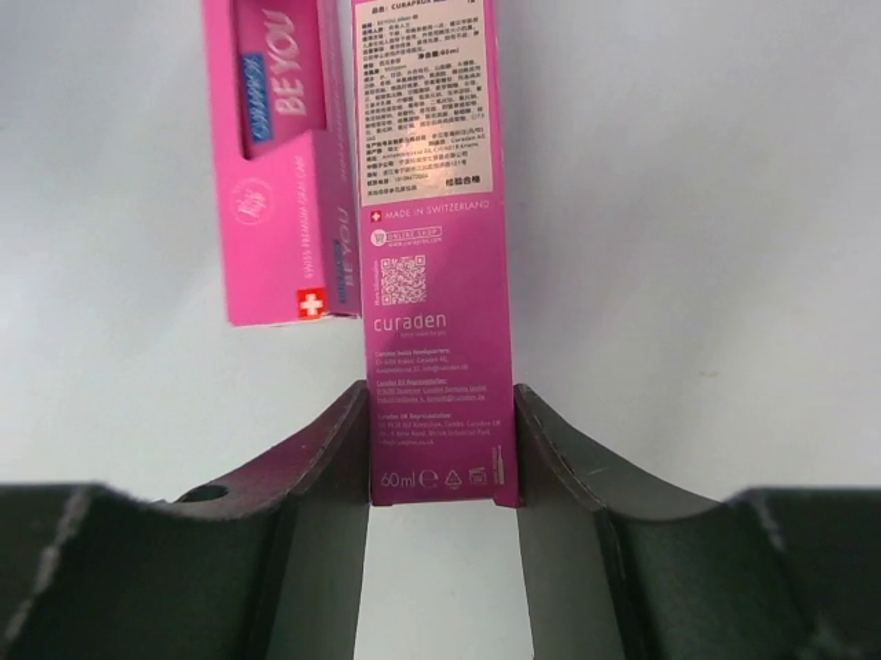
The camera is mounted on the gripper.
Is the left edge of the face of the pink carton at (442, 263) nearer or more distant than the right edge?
more distant
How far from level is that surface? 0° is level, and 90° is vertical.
4 degrees
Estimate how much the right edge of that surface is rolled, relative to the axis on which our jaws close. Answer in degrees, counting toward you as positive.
11
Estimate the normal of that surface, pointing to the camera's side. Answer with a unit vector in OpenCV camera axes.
x=-0.20, y=-0.07, z=-0.98
